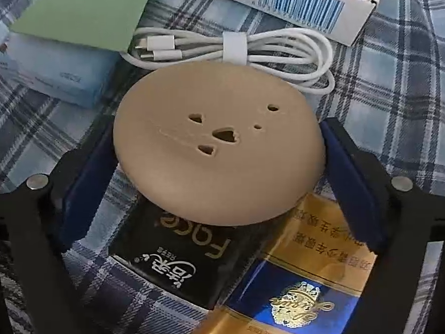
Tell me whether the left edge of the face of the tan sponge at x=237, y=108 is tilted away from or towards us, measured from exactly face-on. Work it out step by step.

Normal (right, down, forward): [0.11, -0.53, -0.84]
Result: towards

